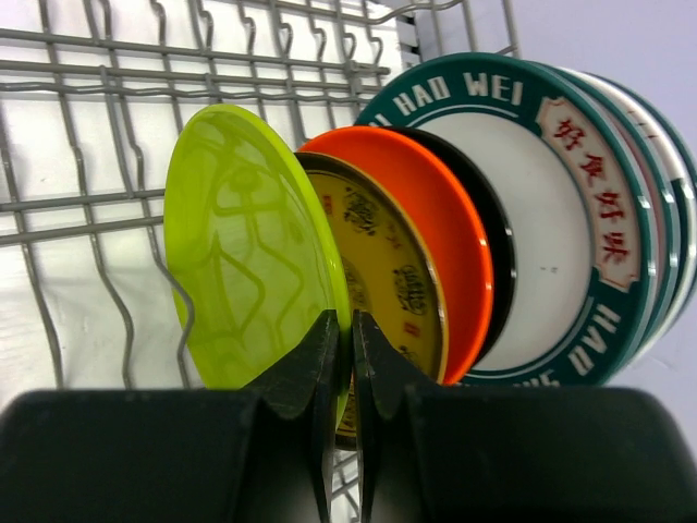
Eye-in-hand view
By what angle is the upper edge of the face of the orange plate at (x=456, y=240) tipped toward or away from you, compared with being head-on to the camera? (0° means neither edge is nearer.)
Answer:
6 deg toward.
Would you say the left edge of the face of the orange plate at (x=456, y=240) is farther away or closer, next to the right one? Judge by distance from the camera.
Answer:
Farther away.
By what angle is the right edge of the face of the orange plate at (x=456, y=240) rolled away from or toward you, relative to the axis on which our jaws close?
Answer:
36 deg toward.
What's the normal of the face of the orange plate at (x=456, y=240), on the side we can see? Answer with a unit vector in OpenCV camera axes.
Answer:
x=-0.60, y=0.14, z=-0.79
